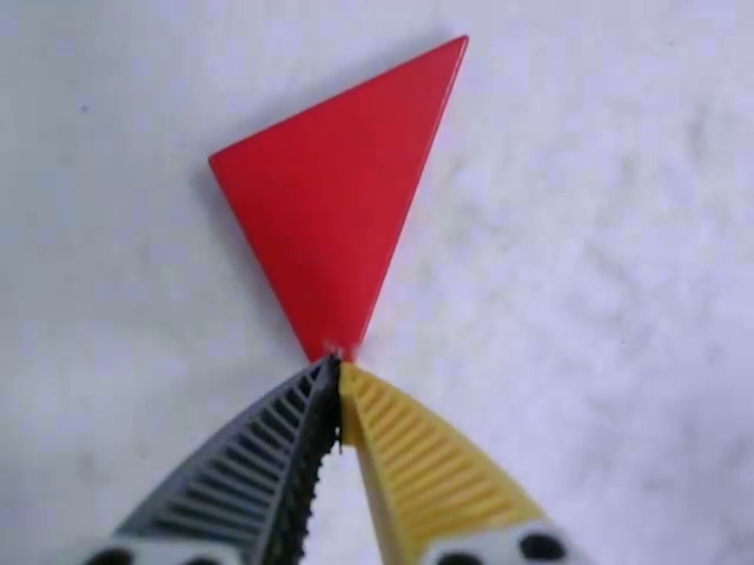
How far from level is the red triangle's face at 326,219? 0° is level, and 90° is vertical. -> 2°.
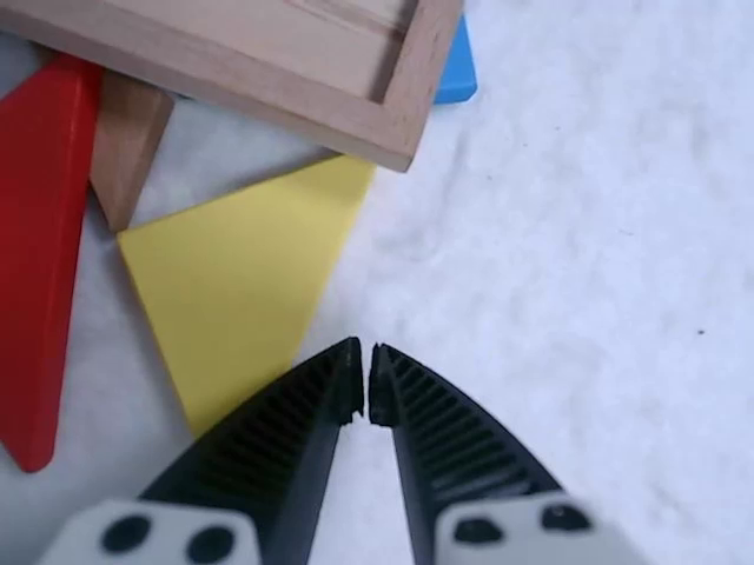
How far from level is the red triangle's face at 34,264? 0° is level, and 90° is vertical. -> 3°.
